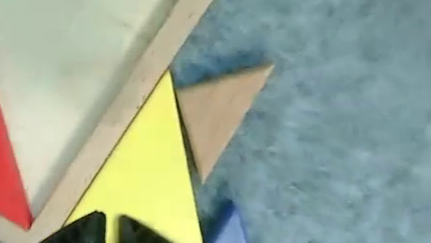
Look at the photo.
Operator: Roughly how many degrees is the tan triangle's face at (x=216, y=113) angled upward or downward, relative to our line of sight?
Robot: Downward by 8 degrees
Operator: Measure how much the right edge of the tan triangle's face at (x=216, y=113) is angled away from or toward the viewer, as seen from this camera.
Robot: Away from the viewer by 10 degrees
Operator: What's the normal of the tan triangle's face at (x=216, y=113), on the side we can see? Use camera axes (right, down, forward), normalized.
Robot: (0.17, 0.16, -0.97)
